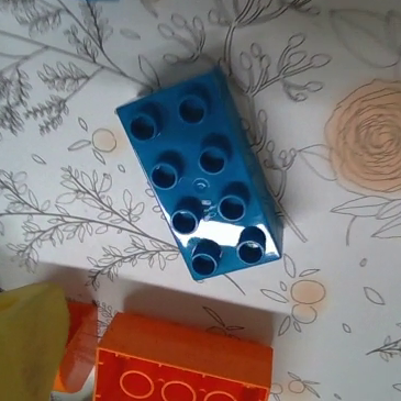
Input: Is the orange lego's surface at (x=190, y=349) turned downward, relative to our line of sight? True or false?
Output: False.
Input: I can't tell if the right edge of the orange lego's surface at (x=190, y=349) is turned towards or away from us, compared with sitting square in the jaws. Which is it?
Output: Away.
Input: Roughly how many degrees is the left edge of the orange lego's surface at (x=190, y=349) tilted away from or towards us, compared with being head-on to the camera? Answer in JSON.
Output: {"direction": "towards", "degrees": 11}
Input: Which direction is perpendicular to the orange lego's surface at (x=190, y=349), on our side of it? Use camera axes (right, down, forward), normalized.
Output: [0.15, -0.91, -0.38]
